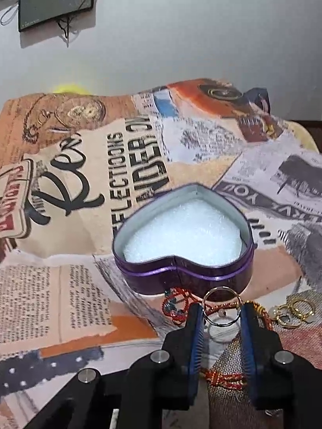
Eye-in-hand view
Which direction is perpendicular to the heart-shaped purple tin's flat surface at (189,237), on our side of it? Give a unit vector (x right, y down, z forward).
[-0.25, -0.76, -0.60]

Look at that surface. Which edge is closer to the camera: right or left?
Right

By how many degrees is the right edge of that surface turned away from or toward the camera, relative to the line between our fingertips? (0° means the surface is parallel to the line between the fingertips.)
Toward by 5°

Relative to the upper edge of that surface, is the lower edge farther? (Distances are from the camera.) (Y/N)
N

